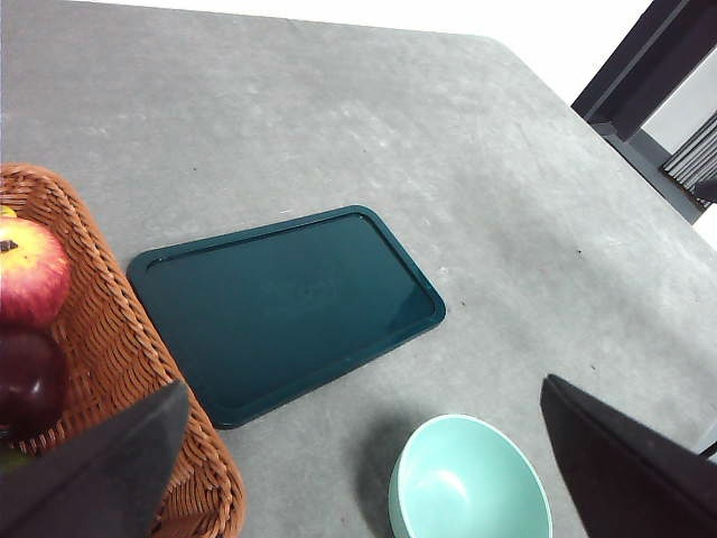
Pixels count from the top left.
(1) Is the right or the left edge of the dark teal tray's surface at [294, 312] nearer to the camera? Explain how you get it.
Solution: Normal (right, down, forward): x=0.38, y=-0.61, z=-0.69
Result: left
